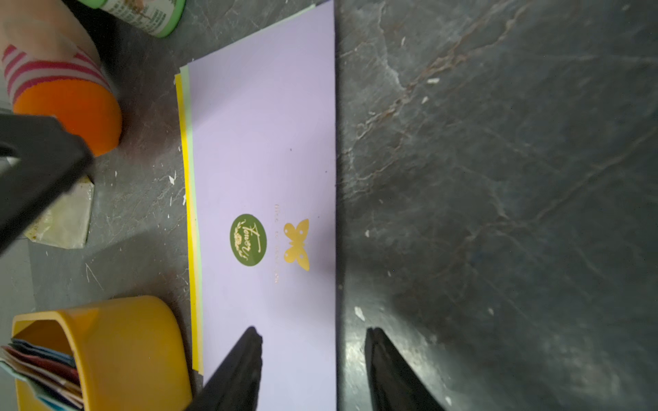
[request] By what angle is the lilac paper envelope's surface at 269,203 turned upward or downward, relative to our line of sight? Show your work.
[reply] Normal (right, down, forward): (-0.46, 0.04, -0.89)
Result: down by 3 degrees
